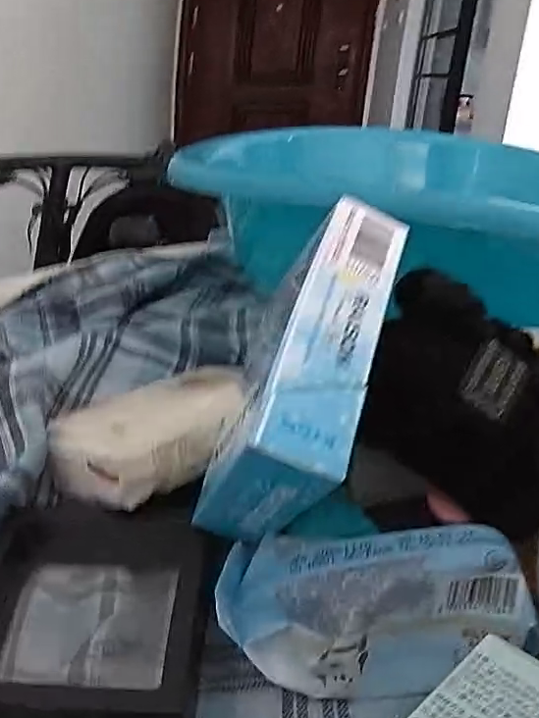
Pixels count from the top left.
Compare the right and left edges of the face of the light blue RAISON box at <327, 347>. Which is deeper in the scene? Right
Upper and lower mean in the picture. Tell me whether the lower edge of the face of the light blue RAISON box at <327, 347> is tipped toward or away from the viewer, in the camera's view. Toward
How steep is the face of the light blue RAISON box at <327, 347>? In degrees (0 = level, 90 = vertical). 36°
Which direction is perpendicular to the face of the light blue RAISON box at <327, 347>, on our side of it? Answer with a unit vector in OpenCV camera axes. [0.31, -0.52, -0.80]
